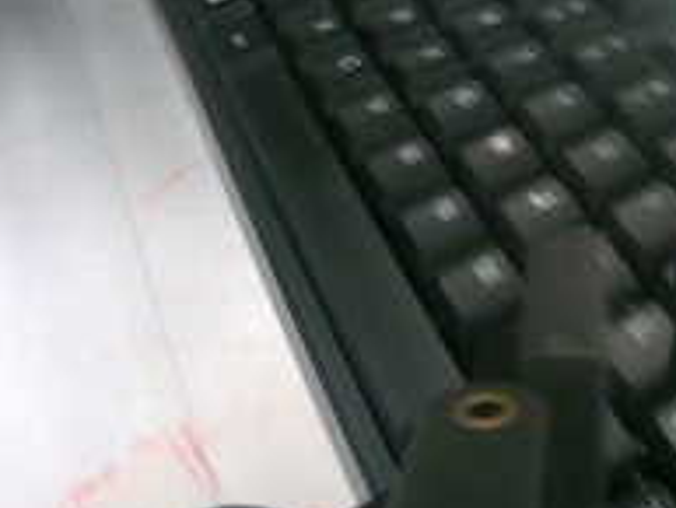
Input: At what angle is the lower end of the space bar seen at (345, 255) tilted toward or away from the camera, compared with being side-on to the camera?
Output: Toward by 44 deg
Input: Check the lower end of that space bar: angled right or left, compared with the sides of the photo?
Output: Right
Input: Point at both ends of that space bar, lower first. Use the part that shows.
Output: (440, 437) and (244, 61)
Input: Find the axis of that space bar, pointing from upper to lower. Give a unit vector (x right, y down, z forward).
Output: x=0.34, y=0.68, z=-0.65
